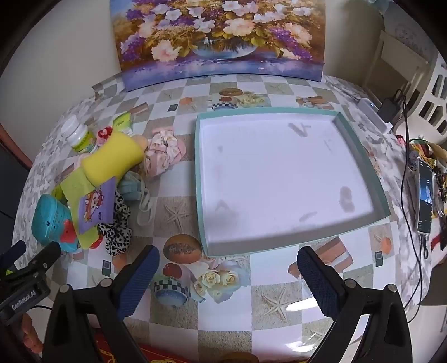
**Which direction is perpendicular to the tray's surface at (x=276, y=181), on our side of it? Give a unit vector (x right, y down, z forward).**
(-0.07, -0.47, -0.88)

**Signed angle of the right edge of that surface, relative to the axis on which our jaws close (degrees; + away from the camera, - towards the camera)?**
-3

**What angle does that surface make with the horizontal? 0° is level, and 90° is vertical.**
0 deg

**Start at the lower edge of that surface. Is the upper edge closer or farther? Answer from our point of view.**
Farther

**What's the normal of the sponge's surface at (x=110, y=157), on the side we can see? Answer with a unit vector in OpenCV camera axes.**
(0.51, -0.41, -0.76)

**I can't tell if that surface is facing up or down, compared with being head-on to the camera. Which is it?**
Up

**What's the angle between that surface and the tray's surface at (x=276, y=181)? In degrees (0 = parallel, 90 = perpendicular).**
35 deg

